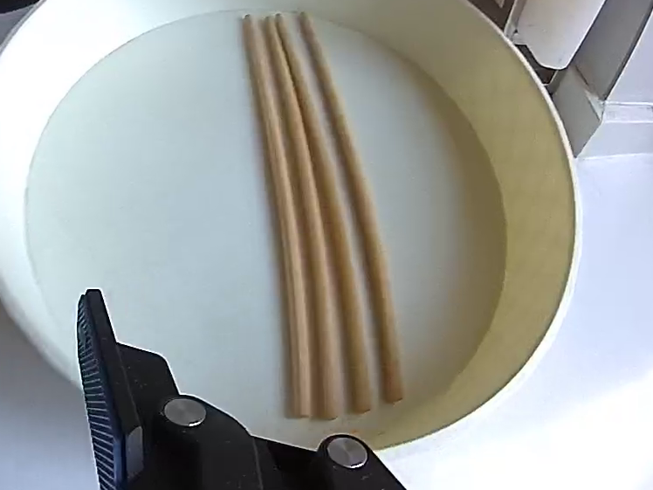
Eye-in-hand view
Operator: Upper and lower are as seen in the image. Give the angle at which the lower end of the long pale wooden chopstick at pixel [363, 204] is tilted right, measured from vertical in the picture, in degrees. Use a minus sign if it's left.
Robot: 14
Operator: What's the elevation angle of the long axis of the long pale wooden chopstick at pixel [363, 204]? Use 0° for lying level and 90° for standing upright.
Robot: 0 degrees
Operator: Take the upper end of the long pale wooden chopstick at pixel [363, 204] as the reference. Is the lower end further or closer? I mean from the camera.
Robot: Closer
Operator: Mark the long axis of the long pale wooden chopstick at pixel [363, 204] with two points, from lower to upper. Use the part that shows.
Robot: [395, 402] and [301, 14]
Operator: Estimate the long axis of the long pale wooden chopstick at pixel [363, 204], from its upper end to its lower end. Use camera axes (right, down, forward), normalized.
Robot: x=0.17, y=0.88, z=-0.44
